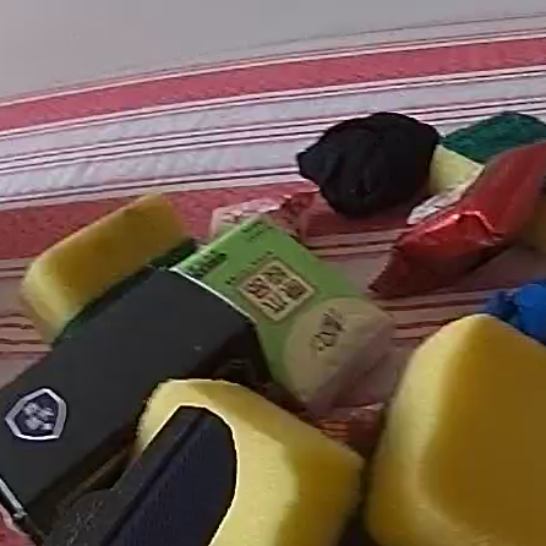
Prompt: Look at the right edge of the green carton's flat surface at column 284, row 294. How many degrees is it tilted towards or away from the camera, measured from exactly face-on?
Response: 6° away from the camera.

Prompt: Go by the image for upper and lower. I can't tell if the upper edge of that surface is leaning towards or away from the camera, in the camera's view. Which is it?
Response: Away from the camera.

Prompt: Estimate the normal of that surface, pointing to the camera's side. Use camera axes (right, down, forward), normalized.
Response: x=0.08, y=-0.66, z=-0.75

